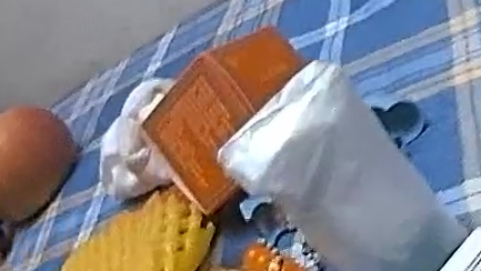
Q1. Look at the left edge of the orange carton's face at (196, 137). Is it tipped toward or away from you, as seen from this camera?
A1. Away from me

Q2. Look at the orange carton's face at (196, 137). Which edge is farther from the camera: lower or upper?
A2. The lower edge

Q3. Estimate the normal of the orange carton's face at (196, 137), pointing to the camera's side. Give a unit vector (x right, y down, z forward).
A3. (-0.59, 0.33, -0.74)

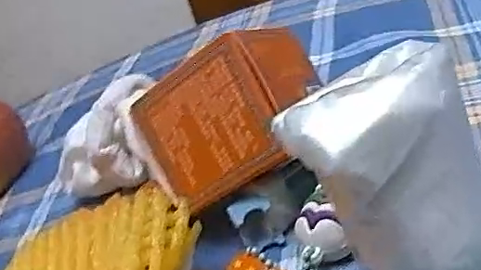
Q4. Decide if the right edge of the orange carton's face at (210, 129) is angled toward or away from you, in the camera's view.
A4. Toward me

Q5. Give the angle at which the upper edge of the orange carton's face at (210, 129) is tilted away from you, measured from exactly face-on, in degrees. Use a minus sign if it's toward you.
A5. -11

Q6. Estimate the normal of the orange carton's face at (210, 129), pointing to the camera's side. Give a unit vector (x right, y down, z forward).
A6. (-0.49, 0.16, -0.86)

